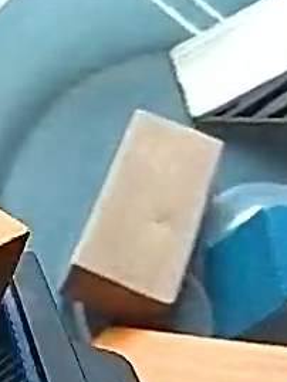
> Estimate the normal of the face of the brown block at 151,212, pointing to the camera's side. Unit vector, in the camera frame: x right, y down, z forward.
[0.30, -0.61, -0.73]
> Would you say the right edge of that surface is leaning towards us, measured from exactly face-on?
no
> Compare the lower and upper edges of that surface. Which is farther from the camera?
upper
